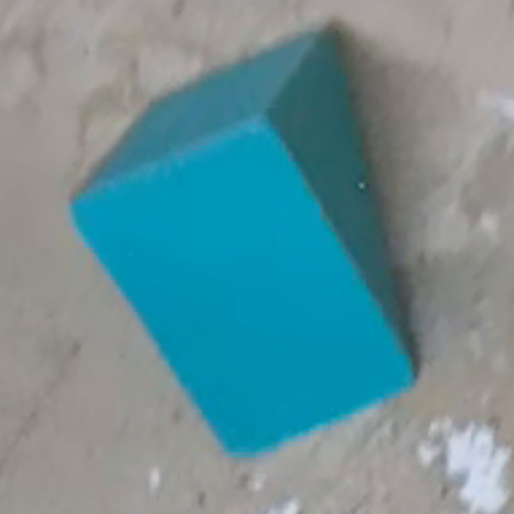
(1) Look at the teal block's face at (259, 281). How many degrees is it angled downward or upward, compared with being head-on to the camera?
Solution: down by 24 degrees
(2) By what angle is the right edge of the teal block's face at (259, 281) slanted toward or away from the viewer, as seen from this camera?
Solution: toward by 15 degrees
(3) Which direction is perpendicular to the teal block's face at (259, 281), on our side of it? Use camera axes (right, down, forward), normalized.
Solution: [-0.24, 0.38, -0.89]
